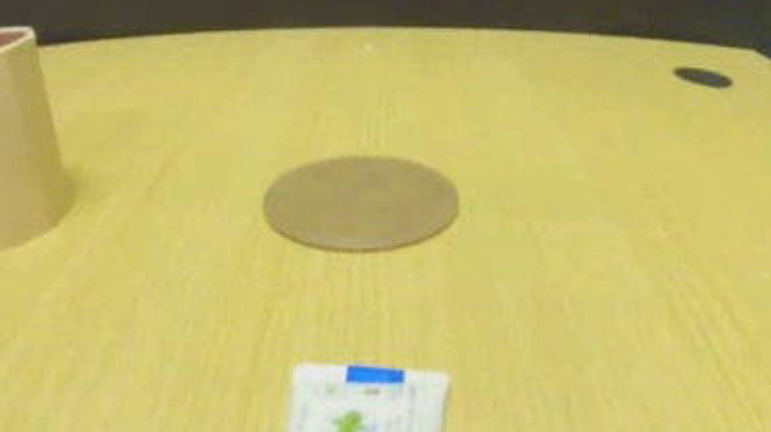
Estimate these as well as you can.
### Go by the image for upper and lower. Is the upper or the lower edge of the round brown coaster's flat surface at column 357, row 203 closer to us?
The lower edge

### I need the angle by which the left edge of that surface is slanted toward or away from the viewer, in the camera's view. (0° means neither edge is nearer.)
0 degrees

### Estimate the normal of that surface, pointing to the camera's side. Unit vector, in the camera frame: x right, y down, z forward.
x=0.02, y=-0.85, z=-0.53

